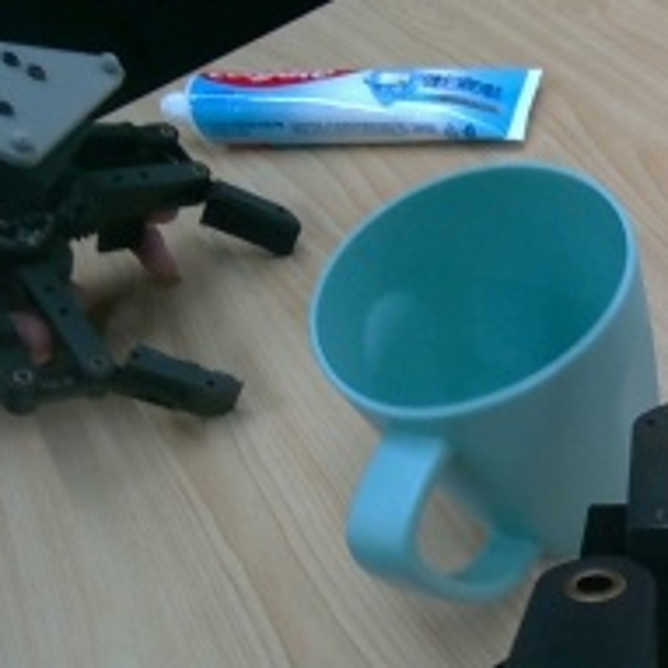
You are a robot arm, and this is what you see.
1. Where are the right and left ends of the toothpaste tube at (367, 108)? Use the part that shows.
(542, 104) and (164, 112)
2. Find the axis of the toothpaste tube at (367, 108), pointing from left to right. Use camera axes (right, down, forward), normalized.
[0.86, -0.01, -0.51]
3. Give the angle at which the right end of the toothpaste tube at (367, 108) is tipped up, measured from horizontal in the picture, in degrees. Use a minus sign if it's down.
1
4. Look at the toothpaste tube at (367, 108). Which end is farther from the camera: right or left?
Left
